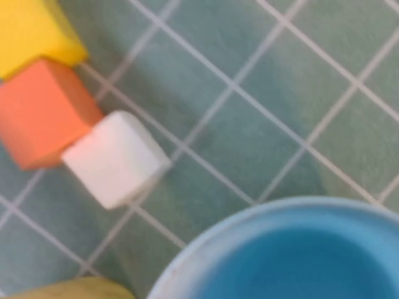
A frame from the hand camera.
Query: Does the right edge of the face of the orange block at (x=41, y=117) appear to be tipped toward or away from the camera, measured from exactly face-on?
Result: toward
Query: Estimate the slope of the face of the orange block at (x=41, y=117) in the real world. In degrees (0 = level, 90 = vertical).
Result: 2 degrees
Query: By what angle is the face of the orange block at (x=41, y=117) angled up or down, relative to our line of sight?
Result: 0 degrees
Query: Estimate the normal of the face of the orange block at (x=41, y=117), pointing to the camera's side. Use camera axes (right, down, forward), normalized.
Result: (-0.12, 0.05, -0.99)
